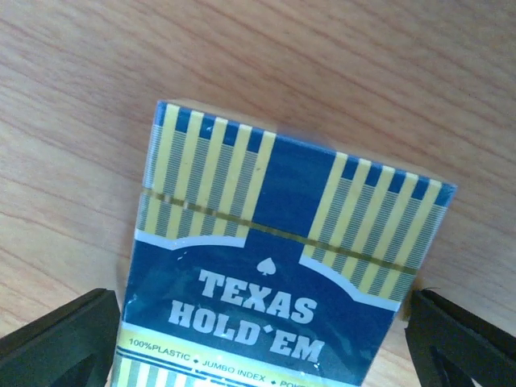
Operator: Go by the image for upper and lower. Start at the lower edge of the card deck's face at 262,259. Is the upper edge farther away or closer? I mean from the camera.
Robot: Closer.
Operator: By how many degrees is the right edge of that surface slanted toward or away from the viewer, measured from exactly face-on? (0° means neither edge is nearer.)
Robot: Toward the viewer by 4 degrees.
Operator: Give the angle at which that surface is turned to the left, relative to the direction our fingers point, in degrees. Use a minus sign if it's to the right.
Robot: 3
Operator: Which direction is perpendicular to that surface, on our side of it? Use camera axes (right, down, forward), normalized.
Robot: (-0.07, 0.31, -0.95)
